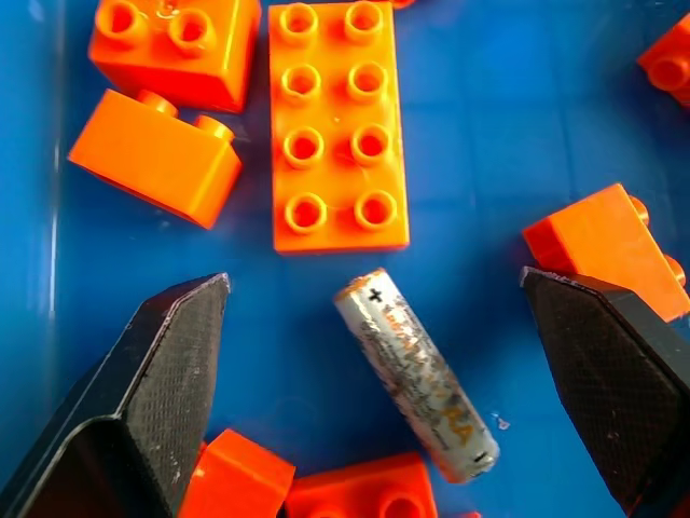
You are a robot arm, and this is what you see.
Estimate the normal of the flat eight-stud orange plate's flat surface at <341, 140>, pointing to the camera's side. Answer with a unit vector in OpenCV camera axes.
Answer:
[-0.02, -0.11, -0.99]
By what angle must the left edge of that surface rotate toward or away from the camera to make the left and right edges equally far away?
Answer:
Turn it toward the camera by 2°.
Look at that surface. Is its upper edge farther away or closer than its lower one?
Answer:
Farther away.
